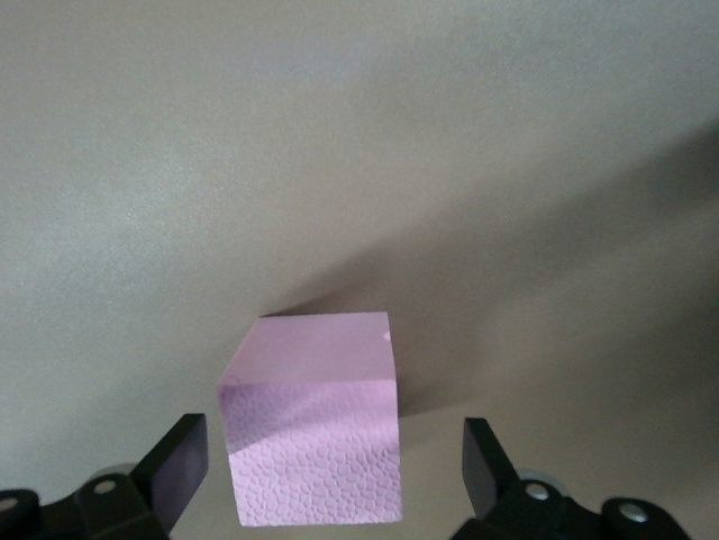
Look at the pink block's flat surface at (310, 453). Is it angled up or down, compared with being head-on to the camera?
down
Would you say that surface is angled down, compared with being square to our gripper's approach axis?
yes
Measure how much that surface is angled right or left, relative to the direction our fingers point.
left by 1 deg
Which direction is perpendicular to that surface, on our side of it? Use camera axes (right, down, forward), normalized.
[-0.02, 0.27, -0.96]
